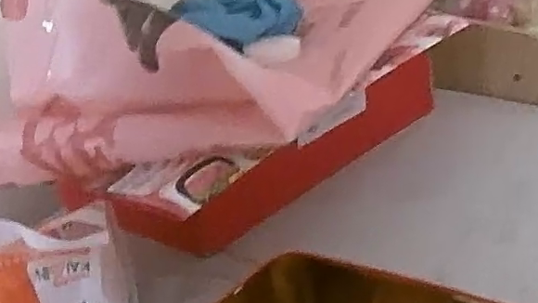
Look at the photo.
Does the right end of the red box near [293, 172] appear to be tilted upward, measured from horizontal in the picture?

yes

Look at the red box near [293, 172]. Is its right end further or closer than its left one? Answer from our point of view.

further

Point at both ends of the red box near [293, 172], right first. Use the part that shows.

[442, 81] and [150, 272]

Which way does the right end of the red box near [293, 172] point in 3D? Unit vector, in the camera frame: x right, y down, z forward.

x=0.71, y=-0.44, z=0.55

